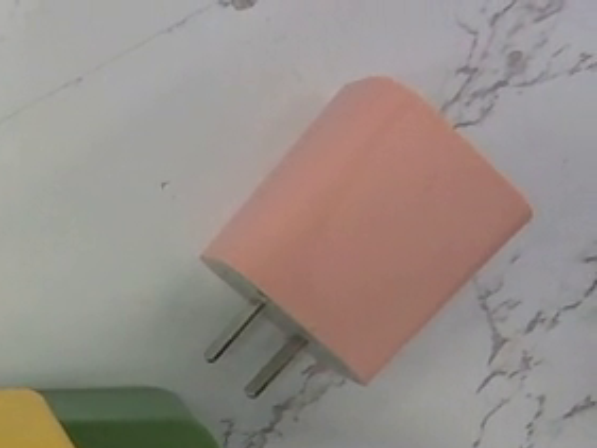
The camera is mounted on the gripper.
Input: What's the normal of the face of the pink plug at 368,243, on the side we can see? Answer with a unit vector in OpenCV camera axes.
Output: (0.32, 0.01, -0.95)
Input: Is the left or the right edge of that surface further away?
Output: right
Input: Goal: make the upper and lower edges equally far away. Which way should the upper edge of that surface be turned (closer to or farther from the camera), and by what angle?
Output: turn it 2° farther from the camera
